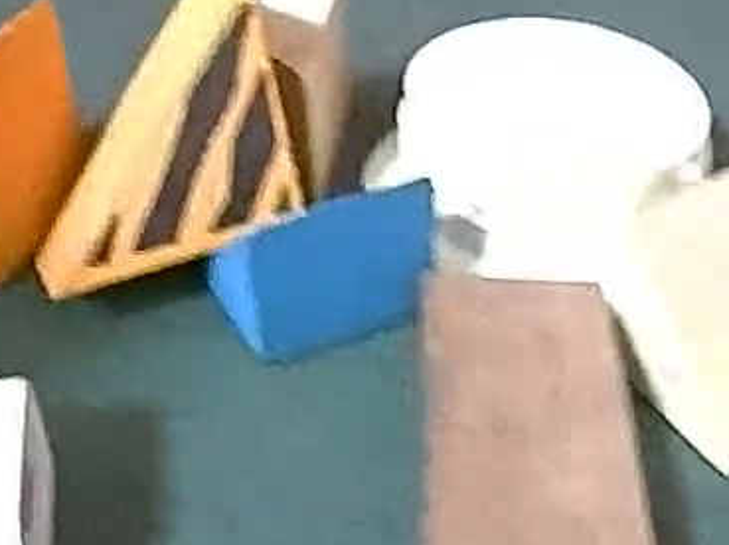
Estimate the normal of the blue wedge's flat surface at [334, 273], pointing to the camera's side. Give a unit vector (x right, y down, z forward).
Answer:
x=0.39, y=0.51, z=-0.77
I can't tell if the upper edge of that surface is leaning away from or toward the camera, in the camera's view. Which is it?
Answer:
Toward the camera
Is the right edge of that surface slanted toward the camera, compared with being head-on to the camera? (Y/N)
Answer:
N
